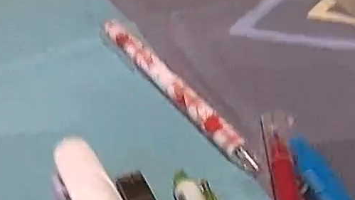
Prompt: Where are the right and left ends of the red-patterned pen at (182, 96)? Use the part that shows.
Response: (257, 172) and (105, 22)

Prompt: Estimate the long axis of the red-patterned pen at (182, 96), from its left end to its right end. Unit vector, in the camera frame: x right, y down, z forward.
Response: x=0.55, y=0.57, z=-0.61

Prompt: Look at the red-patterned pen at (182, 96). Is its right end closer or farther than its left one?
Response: Closer.

